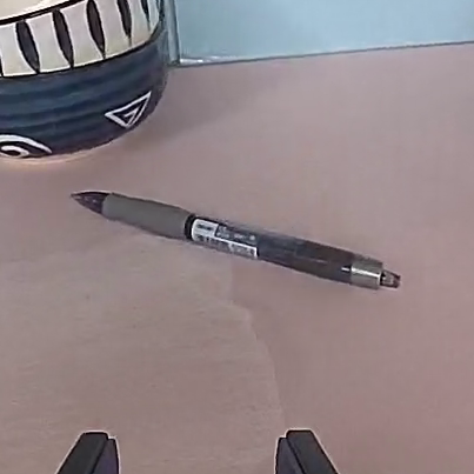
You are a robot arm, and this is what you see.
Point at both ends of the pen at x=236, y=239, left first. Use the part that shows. x=71, y=196 and x=400, y=282
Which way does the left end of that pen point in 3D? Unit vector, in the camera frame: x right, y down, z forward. (-0.86, -0.22, 0.46)
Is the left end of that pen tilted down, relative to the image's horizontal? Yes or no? no
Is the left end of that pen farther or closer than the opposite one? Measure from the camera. farther
